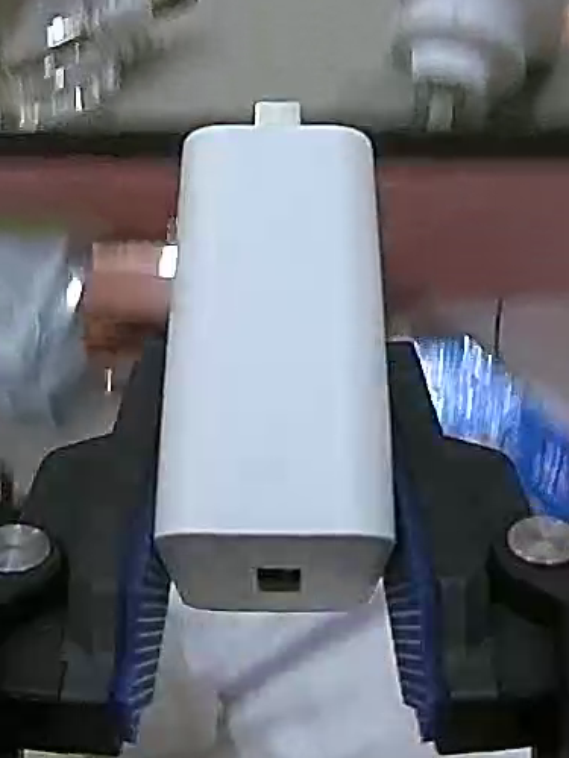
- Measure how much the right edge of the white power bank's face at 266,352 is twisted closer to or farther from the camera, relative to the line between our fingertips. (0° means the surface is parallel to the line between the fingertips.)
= 5° closer
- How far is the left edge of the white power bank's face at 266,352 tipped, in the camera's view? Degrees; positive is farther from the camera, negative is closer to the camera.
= 5
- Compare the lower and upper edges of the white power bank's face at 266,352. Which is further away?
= upper
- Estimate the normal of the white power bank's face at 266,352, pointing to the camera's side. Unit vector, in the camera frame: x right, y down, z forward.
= x=-0.07, y=-0.40, z=-0.91
